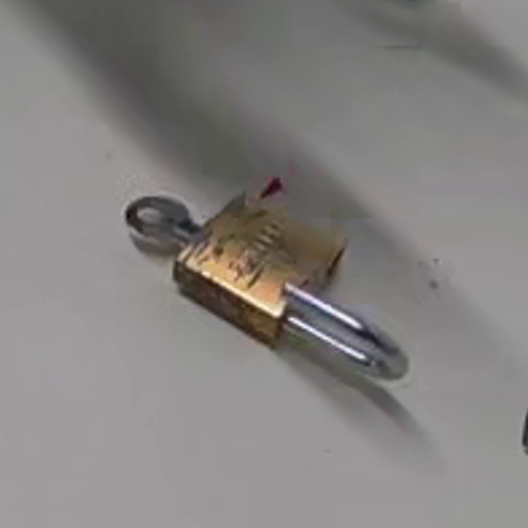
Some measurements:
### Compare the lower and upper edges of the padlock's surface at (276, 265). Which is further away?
Upper.

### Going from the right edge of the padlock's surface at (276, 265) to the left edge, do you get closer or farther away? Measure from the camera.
Closer.

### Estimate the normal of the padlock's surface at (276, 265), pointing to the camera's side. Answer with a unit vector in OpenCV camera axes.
x=0.18, y=-0.69, z=-0.70

